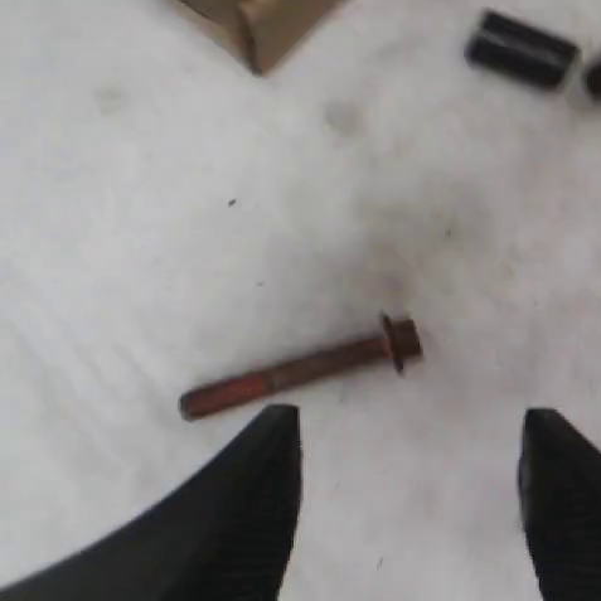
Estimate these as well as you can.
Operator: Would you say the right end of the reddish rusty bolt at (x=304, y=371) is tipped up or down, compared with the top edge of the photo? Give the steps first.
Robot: Ends: right (x=418, y=337); left (x=179, y=409)
Result: up
